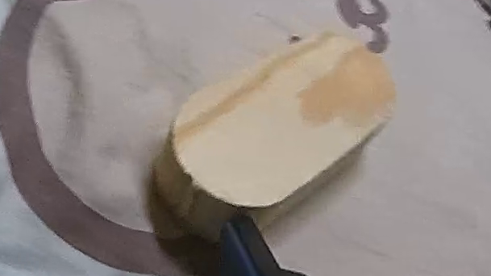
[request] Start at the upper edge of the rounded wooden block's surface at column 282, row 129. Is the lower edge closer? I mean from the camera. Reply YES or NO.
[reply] YES
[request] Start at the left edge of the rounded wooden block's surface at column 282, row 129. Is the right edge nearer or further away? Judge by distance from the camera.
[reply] Further away
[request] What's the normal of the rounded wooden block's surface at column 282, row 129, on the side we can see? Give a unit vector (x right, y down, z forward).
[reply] x=0.36, y=-0.50, z=-0.78
